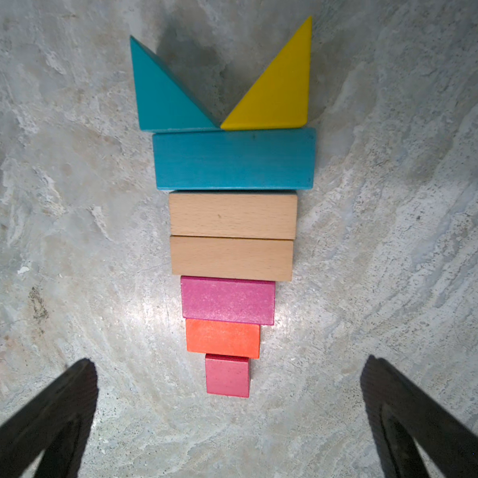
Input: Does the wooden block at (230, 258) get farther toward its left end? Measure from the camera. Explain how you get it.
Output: Ends: left (169, 257); right (292, 260)
Axis, right to left (right, down, forward): (-0.99, -0.01, 0.11)
Result: Yes.
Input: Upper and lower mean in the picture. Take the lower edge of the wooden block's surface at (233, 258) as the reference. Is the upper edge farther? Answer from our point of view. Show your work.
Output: Normal (right, down, forward): (-0.11, 0.27, -0.96)
Result: No.
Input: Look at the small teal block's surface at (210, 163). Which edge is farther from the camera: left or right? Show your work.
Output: Normal (right, down, forward): (-0.12, 0.36, -0.93)
Result: Left.
